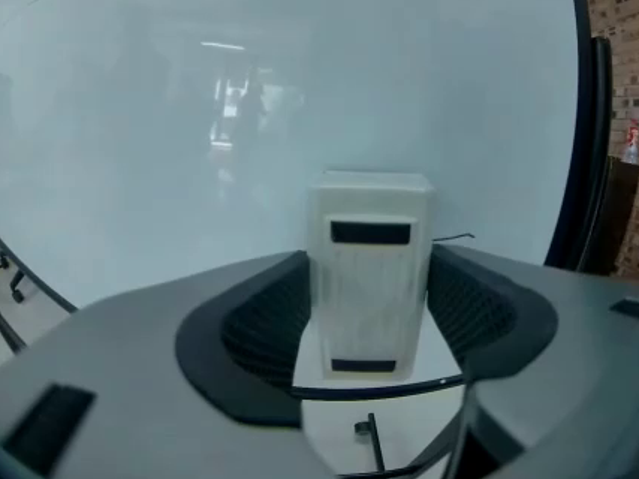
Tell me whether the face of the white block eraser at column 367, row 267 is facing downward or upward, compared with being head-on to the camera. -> down
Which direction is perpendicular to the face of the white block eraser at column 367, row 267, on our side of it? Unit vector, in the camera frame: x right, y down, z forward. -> [-0.16, 0.40, -0.90]
